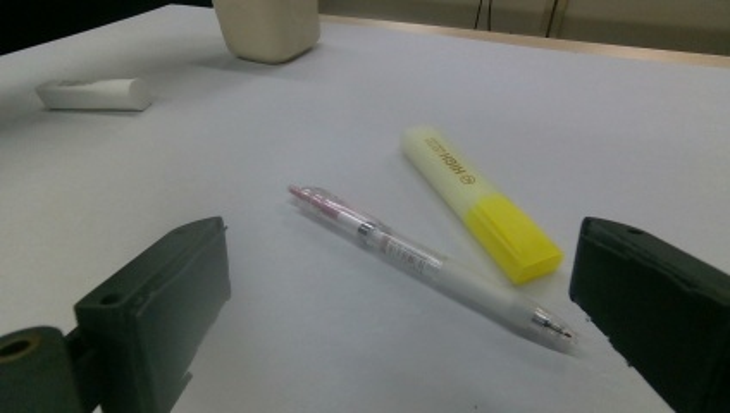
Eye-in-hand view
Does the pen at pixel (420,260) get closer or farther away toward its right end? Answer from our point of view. closer
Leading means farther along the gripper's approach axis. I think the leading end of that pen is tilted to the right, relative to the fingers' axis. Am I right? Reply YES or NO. NO
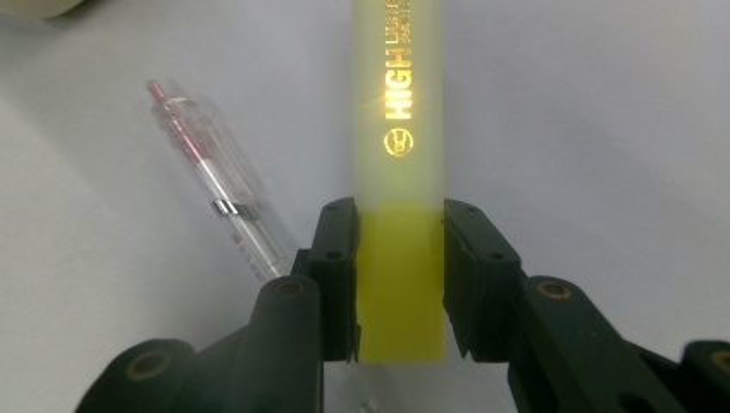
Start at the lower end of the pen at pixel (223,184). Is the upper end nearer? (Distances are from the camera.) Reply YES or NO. NO
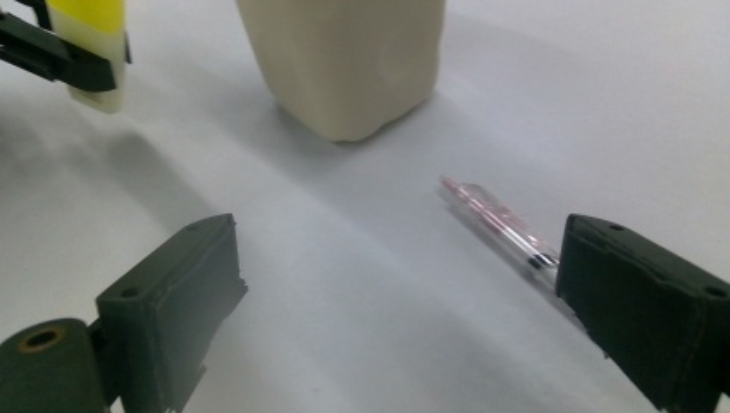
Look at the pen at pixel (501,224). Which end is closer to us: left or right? right
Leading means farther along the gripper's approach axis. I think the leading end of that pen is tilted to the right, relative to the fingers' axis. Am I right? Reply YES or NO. NO
